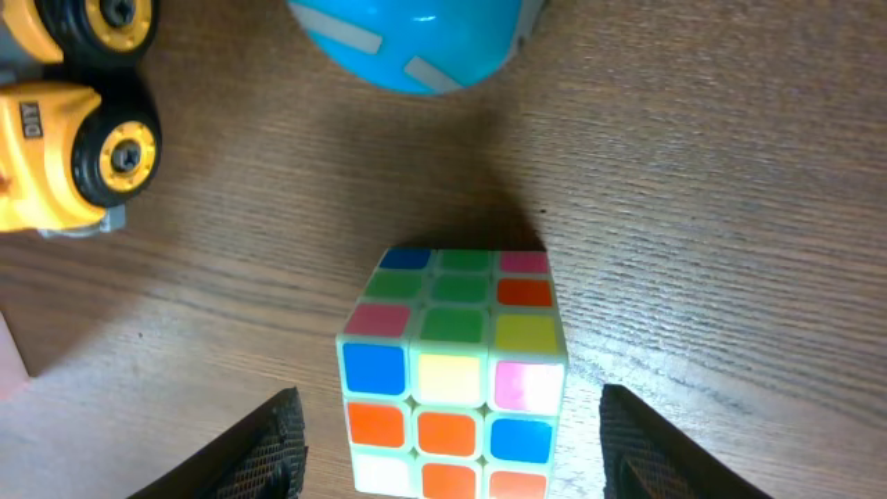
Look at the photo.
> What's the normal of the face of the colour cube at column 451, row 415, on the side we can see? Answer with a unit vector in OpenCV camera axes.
x=-0.17, y=0.36, z=-0.92
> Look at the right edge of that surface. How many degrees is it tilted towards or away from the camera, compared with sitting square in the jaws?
towards the camera by 10°
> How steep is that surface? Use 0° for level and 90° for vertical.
4°
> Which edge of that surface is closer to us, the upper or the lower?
the upper edge
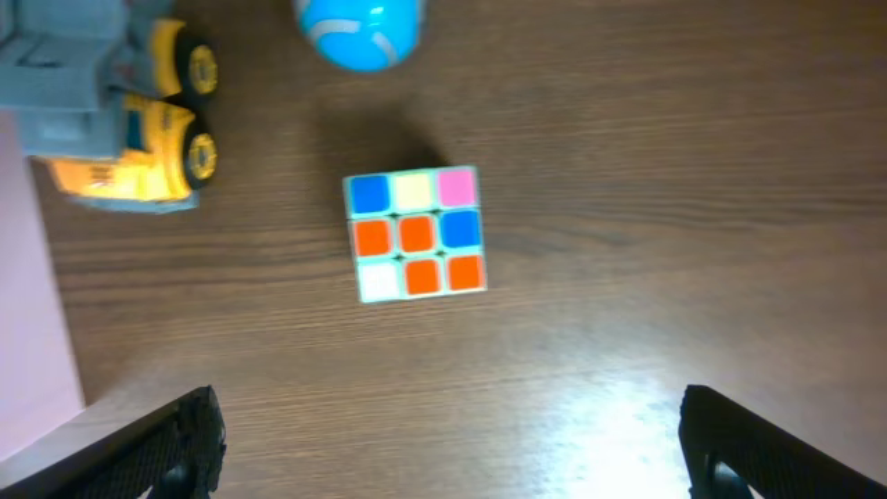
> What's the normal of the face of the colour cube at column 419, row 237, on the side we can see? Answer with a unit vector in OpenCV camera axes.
x=0.07, y=0.09, z=-0.99
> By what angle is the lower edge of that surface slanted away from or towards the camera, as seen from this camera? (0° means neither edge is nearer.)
away from the camera by 4°
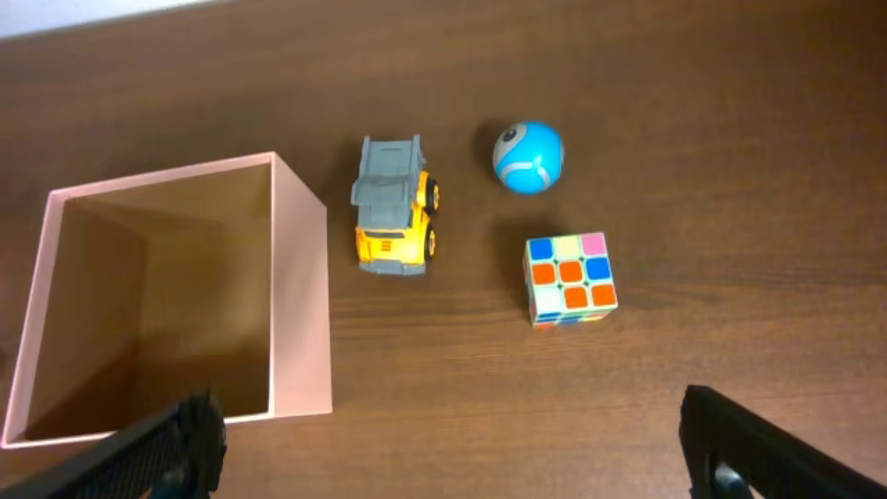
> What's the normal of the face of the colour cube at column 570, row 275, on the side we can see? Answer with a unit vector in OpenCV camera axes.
x=-0.12, y=-0.31, z=-0.94
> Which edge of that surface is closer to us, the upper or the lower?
the lower edge
